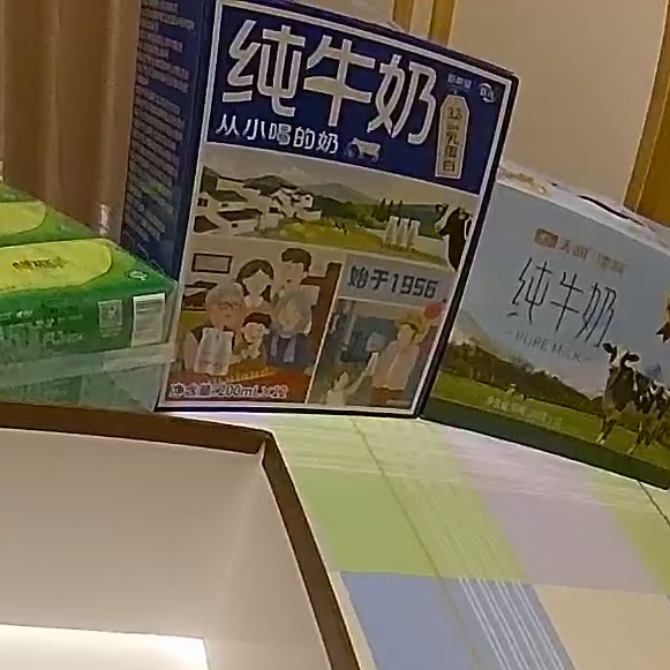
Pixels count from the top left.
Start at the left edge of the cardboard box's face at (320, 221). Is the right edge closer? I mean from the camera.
no
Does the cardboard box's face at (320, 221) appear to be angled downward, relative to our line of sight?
yes
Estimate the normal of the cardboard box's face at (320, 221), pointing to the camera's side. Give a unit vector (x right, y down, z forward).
(0.48, 0.47, -0.74)
